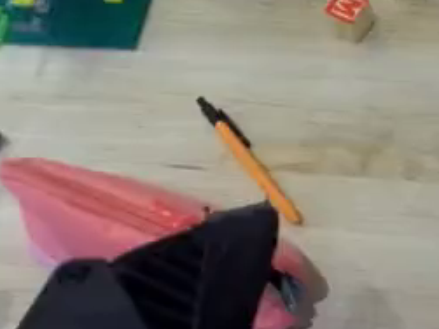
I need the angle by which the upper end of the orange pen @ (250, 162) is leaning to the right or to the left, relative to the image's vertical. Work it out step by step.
Ends: upper (201, 96); lower (298, 225)
Result: 37° to the left.
